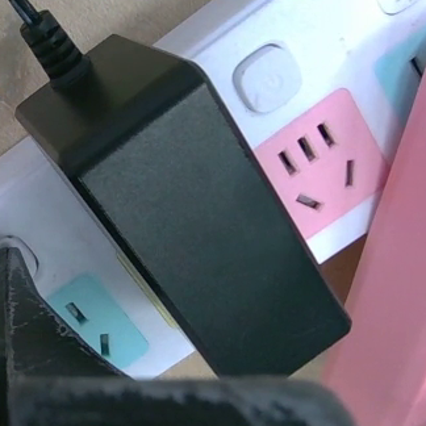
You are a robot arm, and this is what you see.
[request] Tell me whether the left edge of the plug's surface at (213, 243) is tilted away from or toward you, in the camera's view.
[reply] toward
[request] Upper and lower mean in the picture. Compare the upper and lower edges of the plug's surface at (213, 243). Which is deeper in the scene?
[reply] lower
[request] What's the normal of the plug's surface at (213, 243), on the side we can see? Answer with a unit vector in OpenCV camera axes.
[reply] x=0.45, y=0.37, z=-0.81
